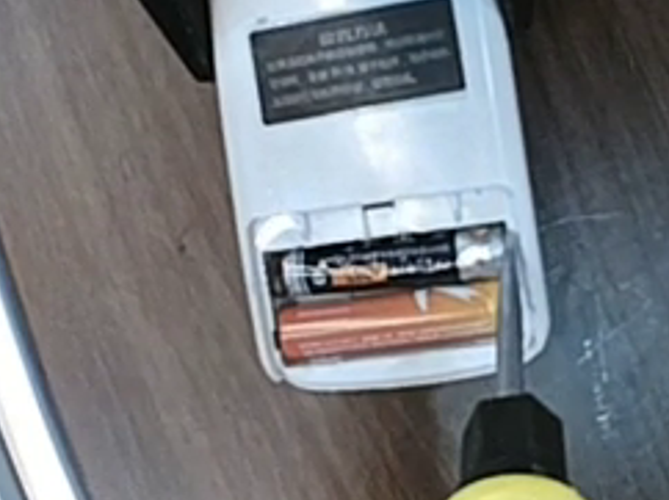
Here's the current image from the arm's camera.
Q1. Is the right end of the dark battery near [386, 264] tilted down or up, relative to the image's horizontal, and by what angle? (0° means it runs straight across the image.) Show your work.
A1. Ends: right [504, 251]; left [267, 275]
Result: 6° up

